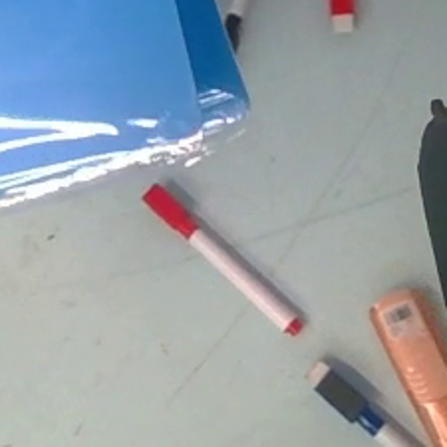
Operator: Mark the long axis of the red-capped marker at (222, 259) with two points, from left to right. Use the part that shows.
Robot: (147, 190) and (300, 331)
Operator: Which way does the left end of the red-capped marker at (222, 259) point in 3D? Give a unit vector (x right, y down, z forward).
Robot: (-0.73, -0.64, 0.23)
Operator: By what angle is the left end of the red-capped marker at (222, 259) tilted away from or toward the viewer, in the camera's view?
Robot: away by 12 degrees
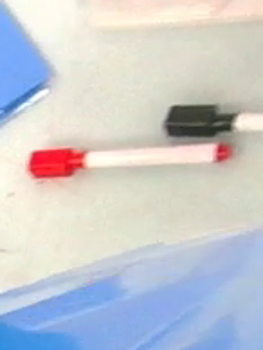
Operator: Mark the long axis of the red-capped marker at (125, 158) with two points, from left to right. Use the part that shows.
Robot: (29, 163) and (231, 152)
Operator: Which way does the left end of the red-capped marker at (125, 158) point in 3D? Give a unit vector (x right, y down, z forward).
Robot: (-0.94, -0.02, 0.35)
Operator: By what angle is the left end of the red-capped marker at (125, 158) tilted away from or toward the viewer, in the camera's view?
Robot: away by 21 degrees
